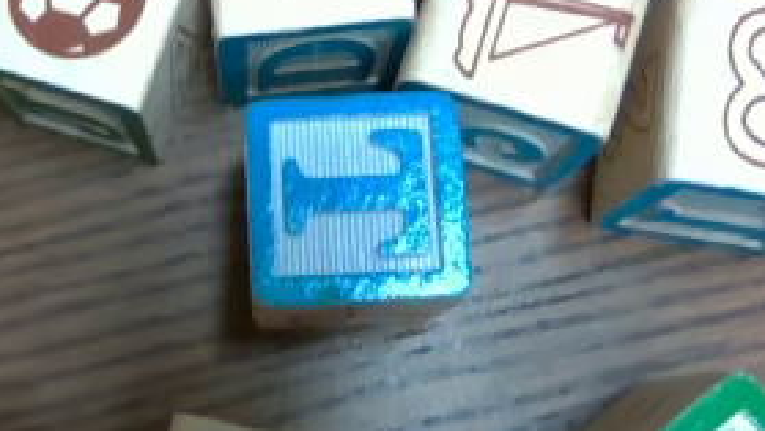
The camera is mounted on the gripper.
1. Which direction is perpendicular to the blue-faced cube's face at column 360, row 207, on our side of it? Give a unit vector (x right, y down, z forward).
(0.12, -0.21, -0.97)
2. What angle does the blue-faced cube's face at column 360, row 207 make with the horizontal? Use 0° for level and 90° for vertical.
1°
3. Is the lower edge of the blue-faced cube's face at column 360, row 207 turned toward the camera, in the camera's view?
Yes
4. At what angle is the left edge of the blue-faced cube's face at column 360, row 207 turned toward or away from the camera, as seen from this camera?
6° toward the camera
